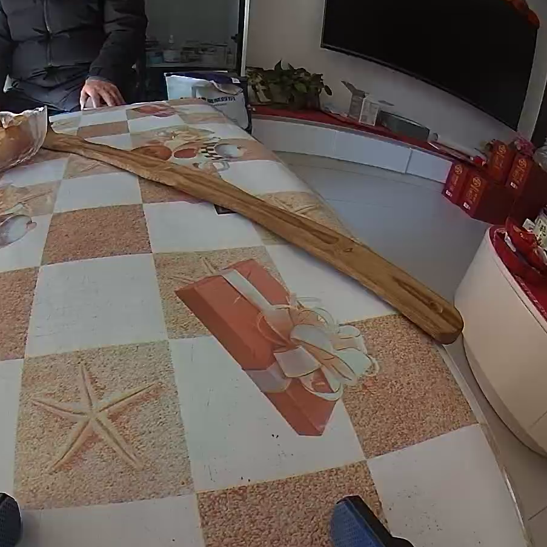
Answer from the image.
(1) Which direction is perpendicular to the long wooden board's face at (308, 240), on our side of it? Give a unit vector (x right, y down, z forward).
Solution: [0.13, -0.78, -0.61]
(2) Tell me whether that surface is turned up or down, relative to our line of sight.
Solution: Up.
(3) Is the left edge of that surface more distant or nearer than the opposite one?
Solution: Nearer.
